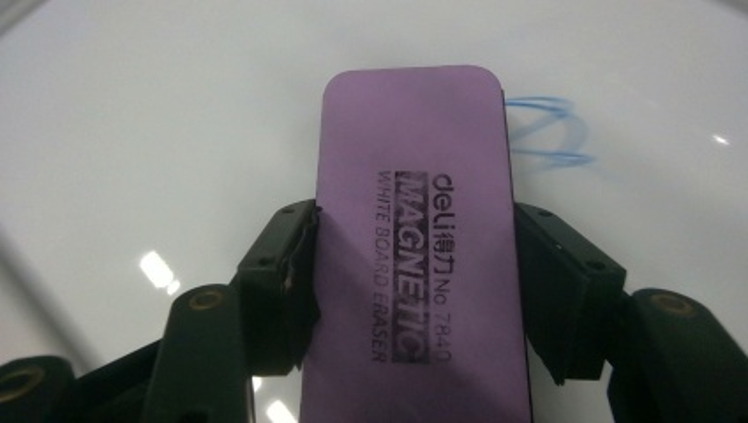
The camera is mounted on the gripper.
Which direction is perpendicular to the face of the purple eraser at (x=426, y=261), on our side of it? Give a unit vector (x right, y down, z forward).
[-0.10, -0.26, -0.96]
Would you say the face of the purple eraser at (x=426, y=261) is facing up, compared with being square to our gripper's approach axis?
Yes
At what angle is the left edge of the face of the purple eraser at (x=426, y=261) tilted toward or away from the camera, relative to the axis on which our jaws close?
Away by 6 deg
